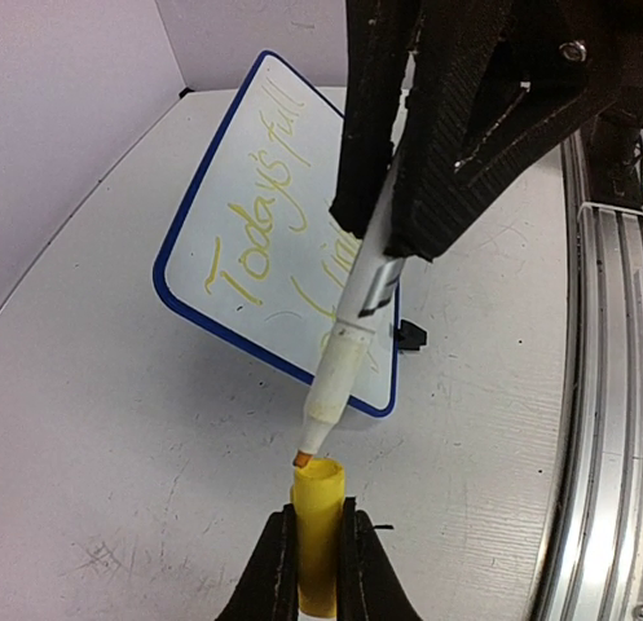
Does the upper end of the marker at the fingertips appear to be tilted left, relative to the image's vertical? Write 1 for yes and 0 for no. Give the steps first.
Ends: upper column 402, row 160; lower column 305, row 469
Result: 0
